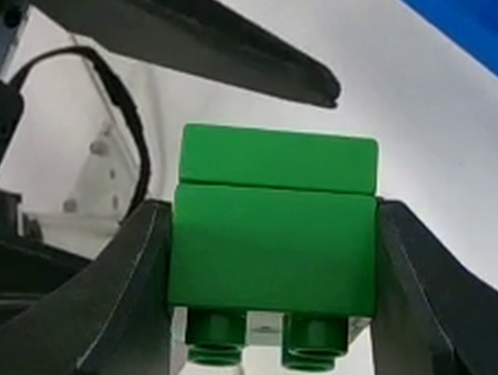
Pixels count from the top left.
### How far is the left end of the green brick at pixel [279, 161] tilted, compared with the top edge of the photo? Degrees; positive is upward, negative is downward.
4

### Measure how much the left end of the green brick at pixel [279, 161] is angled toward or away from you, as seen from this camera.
toward by 2 degrees

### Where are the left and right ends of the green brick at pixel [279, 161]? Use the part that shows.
[181, 154] and [377, 167]

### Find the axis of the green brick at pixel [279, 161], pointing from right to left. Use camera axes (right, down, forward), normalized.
x=-1.00, y=-0.07, z=0.00

